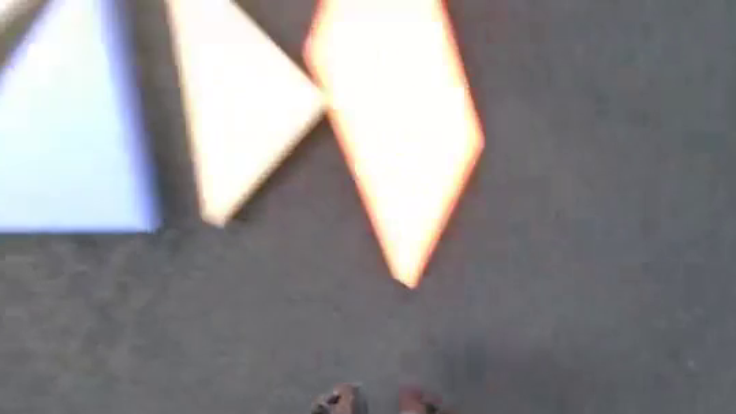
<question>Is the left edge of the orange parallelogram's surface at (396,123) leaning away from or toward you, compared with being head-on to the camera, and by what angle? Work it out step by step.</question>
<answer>Normal (right, down, forward): (0.04, 0.16, -0.99)
Result: 5 degrees toward me</answer>
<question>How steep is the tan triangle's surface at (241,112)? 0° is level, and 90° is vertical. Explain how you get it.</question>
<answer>Normal (right, down, forward): (0.01, 0.14, -0.99)
Up: (0.07, 0.20, -0.98)
Result: 5 degrees</answer>
